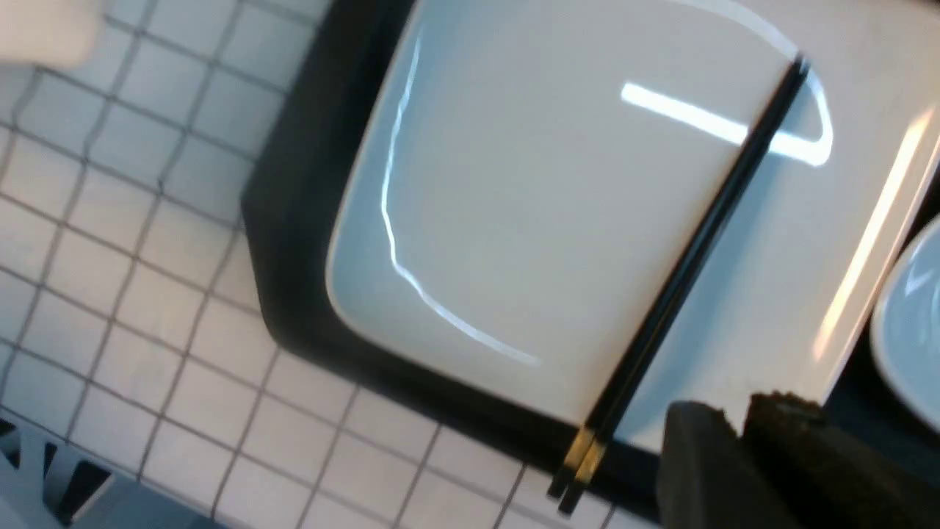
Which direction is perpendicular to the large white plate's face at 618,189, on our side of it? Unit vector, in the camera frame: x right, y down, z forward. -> [-0.17, 0.10, -0.98]
